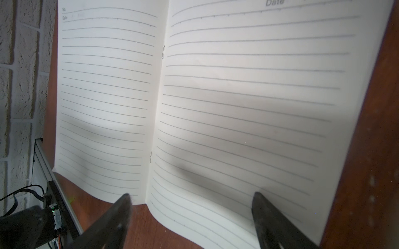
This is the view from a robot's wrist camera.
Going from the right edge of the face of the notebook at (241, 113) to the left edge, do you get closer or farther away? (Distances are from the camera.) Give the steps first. Normal (right, down, forward): (-0.48, 0.04, -0.88)
Result: Farther away.
